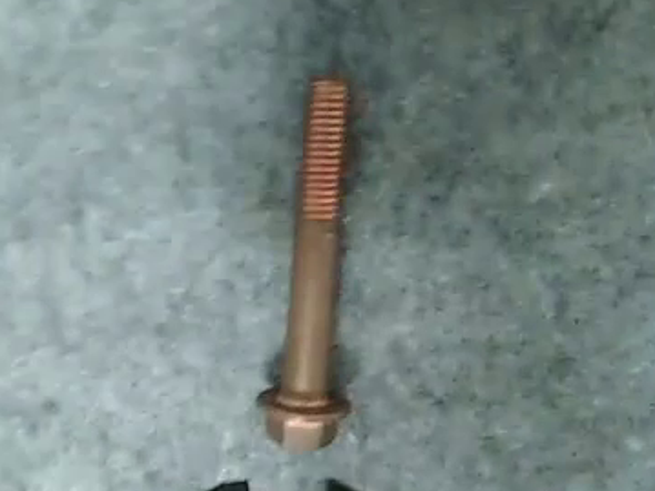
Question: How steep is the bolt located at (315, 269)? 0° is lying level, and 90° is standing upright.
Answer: 5 degrees

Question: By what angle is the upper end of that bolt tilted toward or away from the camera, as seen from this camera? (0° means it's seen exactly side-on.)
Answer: 8 degrees toward

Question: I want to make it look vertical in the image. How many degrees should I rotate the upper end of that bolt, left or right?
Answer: Turn it 5 degrees left

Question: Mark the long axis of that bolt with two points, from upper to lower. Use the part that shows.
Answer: (331, 77) and (301, 450)

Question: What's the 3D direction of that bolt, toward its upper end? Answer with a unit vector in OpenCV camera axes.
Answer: x=0.08, y=-0.99, z=-0.09

